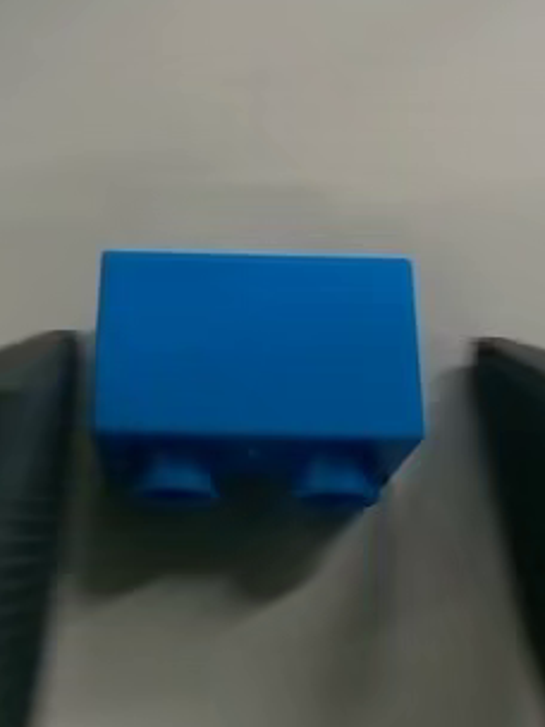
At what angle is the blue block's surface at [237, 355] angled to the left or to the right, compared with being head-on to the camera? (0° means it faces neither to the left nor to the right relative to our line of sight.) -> 2 degrees right
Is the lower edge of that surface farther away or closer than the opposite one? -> Closer
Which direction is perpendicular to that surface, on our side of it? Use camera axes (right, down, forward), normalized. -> [0.07, -0.34, -0.94]
